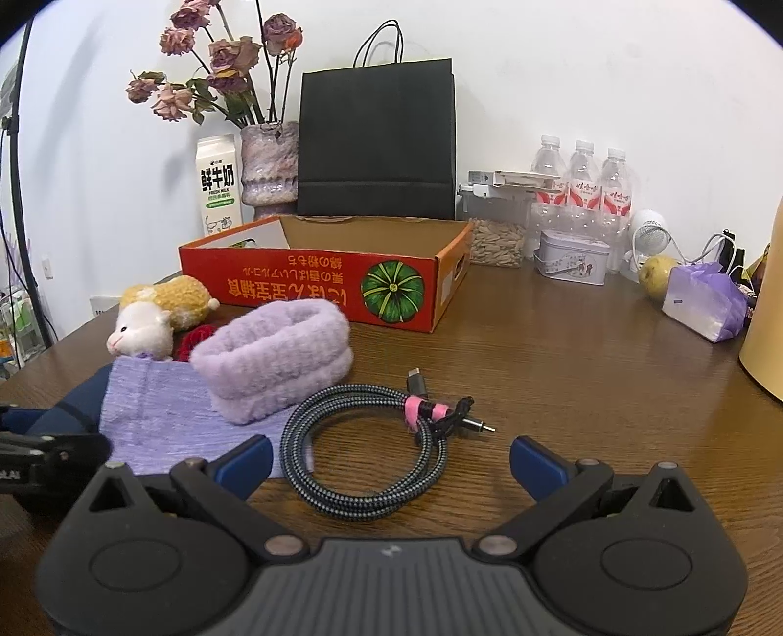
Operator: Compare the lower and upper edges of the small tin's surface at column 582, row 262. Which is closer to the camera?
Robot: upper
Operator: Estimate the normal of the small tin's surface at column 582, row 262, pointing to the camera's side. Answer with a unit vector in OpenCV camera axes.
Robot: x=-0.15, y=0.34, z=-0.93
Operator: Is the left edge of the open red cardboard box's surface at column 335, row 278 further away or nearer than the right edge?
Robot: further away
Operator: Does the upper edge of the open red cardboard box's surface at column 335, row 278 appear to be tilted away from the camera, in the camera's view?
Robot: nope
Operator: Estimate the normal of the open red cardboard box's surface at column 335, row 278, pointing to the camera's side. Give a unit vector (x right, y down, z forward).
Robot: x=-0.33, y=0.42, z=-0.85
